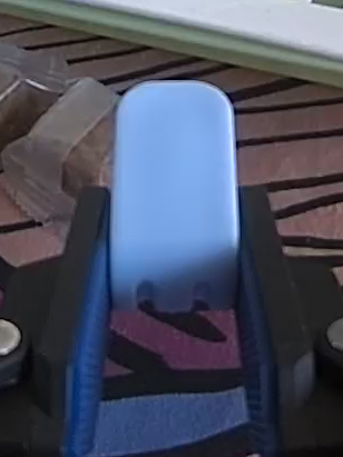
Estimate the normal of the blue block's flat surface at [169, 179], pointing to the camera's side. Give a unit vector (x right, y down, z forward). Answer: [-0.01, -0.25, -0.97]
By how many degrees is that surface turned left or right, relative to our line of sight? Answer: 1° left.
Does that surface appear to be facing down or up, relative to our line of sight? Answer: Up.
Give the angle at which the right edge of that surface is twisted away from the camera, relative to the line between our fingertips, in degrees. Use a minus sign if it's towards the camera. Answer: -1
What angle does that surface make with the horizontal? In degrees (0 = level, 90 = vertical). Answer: 20°.
